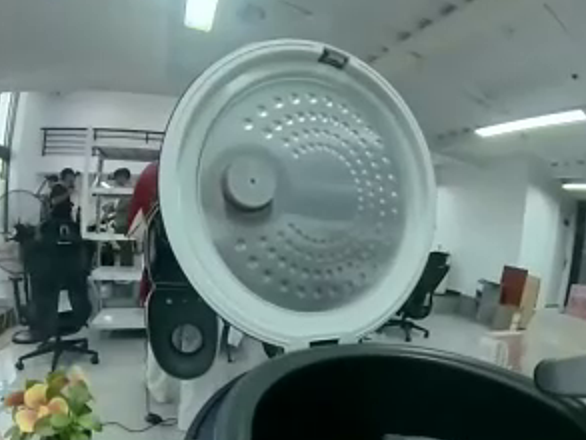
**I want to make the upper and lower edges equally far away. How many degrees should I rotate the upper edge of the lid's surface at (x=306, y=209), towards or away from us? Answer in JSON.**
{"turn": "towards", "degrees": 6}

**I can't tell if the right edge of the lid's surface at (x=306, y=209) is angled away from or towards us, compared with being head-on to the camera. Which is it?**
away

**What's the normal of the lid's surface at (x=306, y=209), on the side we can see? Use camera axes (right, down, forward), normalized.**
[0.45, -0.06, -0.89]

